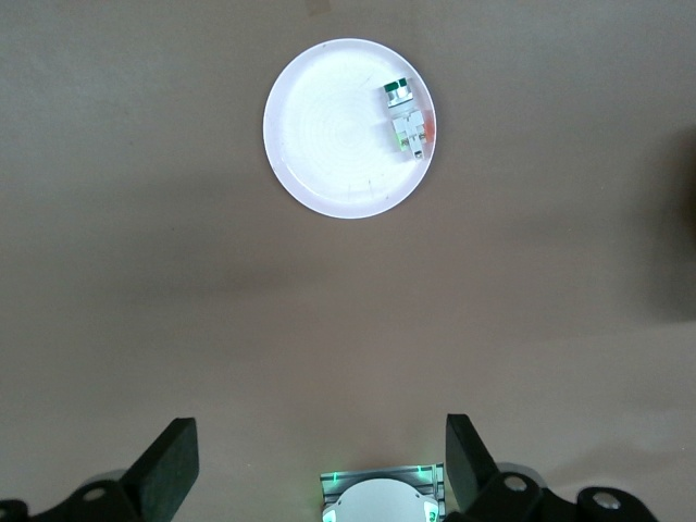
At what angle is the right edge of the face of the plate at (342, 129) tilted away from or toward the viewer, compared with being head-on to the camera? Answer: 1 degree toward.
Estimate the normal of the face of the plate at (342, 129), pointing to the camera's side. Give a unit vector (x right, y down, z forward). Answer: x=0.00, y=0.37, z=-0.93
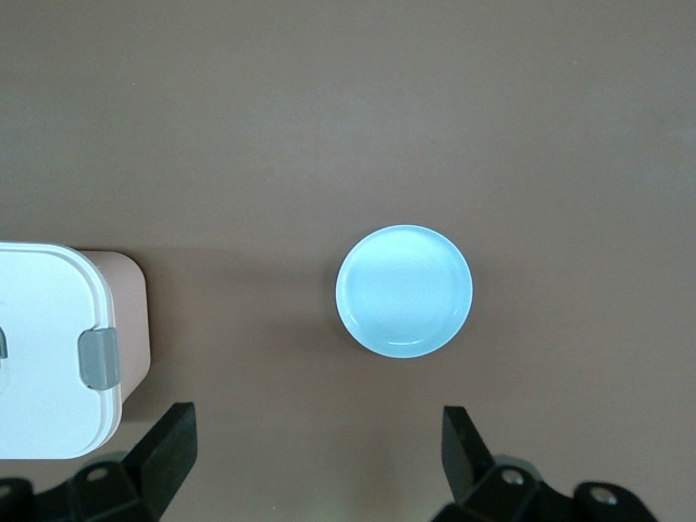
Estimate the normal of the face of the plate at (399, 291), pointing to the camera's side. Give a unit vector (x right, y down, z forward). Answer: x=0.00, y=0.11, z=-0.99
